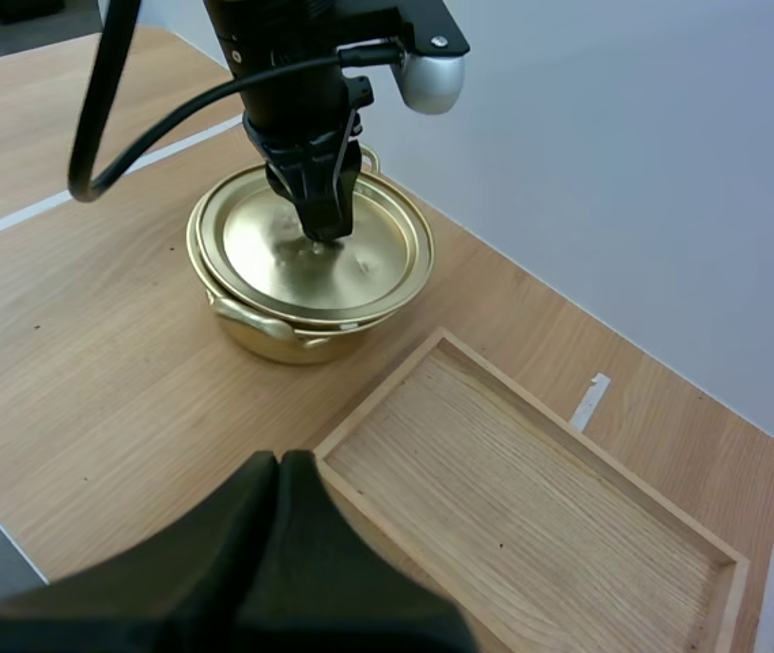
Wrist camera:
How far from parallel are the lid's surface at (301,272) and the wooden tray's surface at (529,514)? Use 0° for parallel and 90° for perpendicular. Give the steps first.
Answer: Normal (right, down, forward): (0.28, -0.61, -0.74)
Other normal: (0.25, -0.60, -0.76)
Result: 2 deg
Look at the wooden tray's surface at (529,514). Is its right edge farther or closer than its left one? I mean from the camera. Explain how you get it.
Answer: Normal (right, down, forward): (0.25, -0.60, -0.76)
Result: Farther
